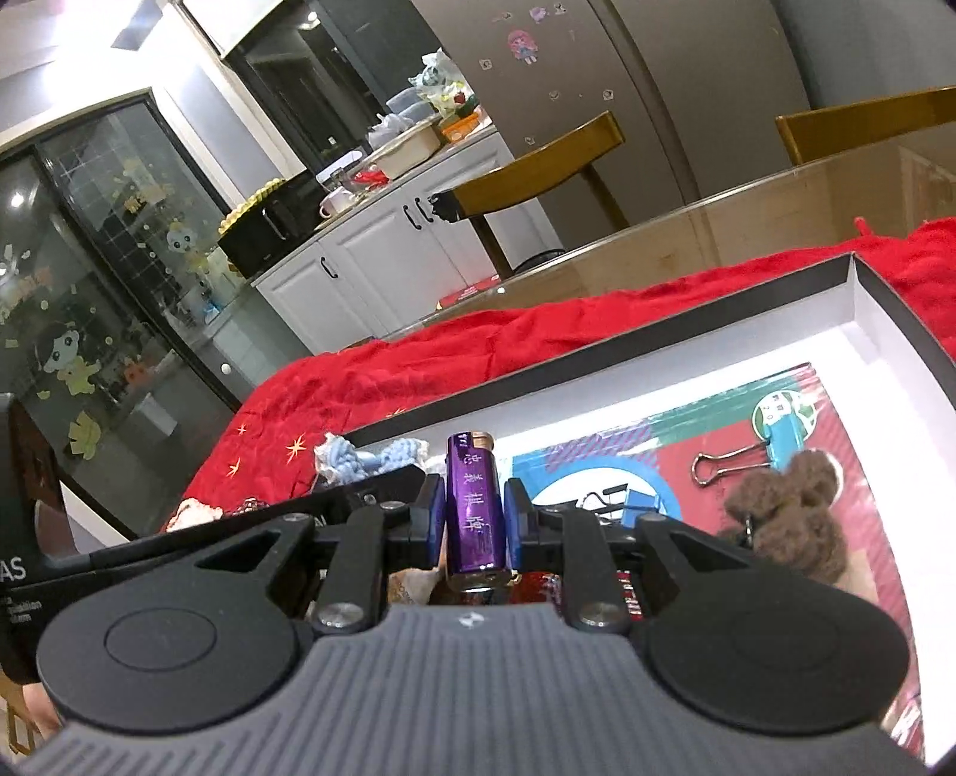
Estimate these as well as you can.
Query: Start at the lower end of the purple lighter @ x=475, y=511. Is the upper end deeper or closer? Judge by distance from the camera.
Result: deeper
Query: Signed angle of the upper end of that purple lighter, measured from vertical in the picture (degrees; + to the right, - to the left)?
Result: -4
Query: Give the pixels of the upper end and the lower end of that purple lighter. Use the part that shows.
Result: x=469, y=431 and x=482, y=591
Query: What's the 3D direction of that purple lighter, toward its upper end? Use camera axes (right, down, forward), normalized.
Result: (-0.07, -0.66, 0.75)
